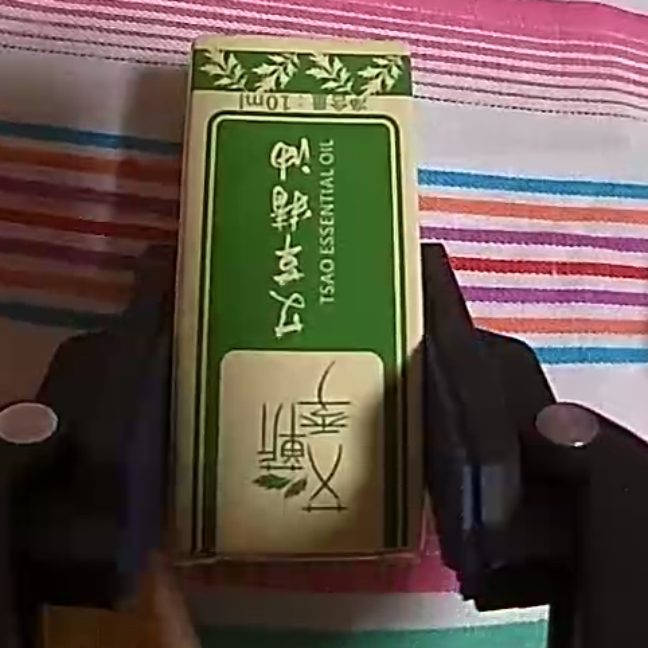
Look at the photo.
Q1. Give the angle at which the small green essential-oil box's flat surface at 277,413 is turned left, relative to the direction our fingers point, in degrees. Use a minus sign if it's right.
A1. -1

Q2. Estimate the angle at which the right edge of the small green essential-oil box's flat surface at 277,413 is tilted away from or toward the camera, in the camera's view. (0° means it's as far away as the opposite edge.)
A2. 0°

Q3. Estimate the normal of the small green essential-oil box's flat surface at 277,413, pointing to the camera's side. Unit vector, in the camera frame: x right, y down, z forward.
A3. (0.06, -0.08, -1.00)

